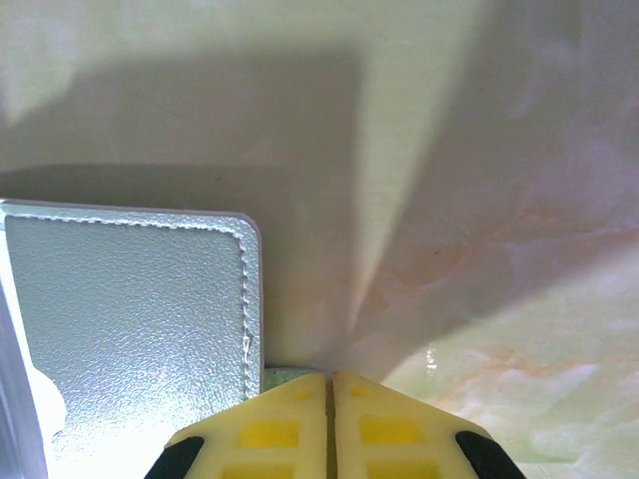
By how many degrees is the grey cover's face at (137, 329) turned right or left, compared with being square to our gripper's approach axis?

Left by 4 deg

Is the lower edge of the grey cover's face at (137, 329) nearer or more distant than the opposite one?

More distant

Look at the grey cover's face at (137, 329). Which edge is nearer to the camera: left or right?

The right edge

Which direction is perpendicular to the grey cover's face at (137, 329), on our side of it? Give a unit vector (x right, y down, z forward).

(-0.08, 0.25, -0.97)

